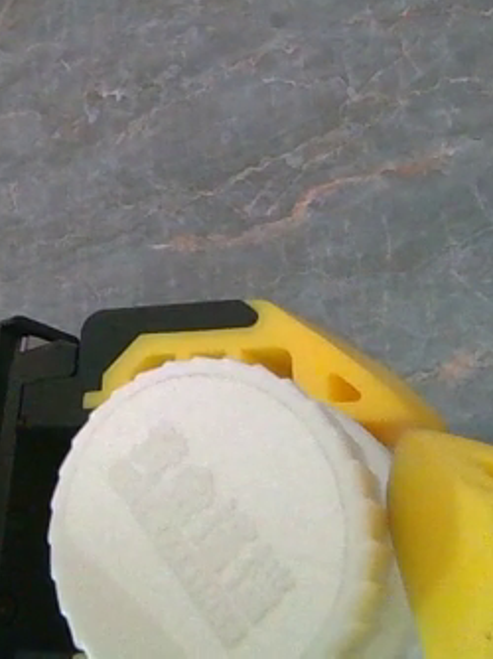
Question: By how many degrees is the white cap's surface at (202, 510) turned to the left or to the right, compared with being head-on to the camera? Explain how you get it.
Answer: Normal (right, down, forward): x=-0.28, y=-0.36, z=-0.89
Result: 19 deg to the left

